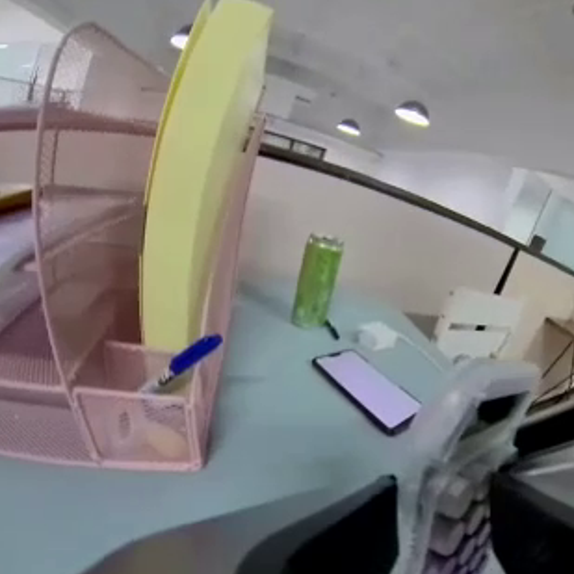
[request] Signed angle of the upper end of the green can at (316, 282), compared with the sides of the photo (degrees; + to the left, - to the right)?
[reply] -14
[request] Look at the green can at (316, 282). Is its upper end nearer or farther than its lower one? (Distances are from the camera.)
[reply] nearer
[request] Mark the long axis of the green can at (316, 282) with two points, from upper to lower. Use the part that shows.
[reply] (328, 235) and (305, 328)
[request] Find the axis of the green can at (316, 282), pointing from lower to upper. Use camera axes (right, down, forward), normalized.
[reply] (0.18, -0.90, -0.39)
